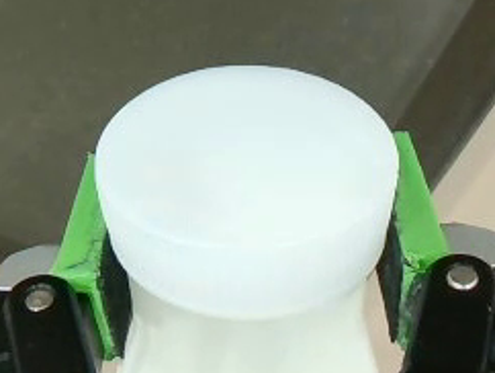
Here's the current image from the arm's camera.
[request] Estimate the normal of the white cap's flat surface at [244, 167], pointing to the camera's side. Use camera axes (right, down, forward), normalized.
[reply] (0.02, -0.73, -0.69)
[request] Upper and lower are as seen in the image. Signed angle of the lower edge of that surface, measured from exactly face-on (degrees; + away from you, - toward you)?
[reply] -48
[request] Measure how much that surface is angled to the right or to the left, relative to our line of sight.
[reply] right by 2°
